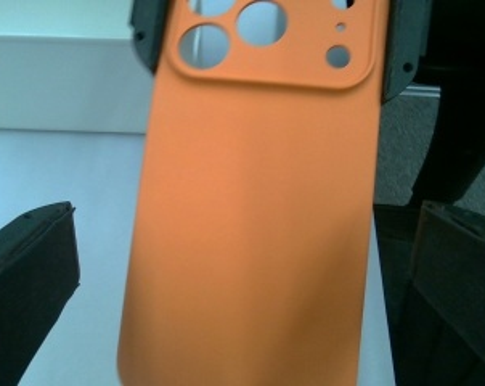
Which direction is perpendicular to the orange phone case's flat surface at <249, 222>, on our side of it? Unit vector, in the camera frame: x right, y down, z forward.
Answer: (0.04, -0.09, -0.99)
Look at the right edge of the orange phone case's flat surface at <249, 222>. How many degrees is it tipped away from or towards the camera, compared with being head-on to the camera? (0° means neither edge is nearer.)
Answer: 4° away
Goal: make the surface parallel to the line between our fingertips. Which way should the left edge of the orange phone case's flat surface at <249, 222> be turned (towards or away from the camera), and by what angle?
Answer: turn it 3° towards the camera
